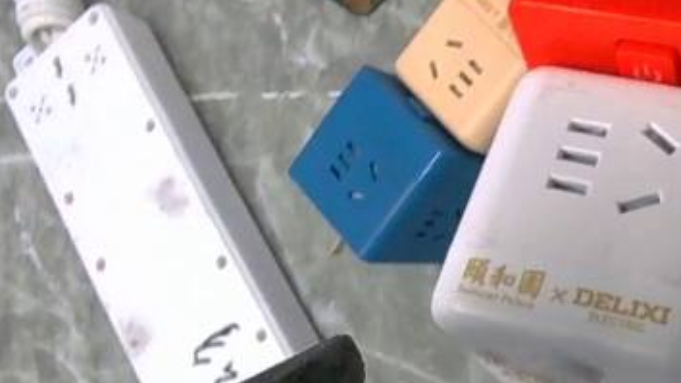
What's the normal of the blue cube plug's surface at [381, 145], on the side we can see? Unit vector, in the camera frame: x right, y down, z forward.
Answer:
x=-0.64, y=-0.09, z=-0.76
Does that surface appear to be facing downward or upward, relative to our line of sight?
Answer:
up
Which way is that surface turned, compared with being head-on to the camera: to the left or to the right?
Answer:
left
